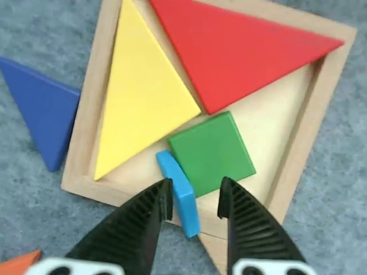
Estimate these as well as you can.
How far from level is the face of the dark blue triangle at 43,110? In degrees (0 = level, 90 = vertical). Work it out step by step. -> Normal (right, down, forward): (-0.07, 0.17, -0.98)
Up: (-0.08, 0.16, -0.98)
Result: 1 degree
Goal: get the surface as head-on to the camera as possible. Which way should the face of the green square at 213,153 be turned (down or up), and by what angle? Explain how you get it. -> Normal (right, down, forward): (-0.08, 0.15, -0.98)
Result: Turn it up by 12 degrees
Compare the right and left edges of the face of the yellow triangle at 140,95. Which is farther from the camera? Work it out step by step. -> Normal (right, down, forward): (-0.11, 0.14, -0.98)
Result: Left
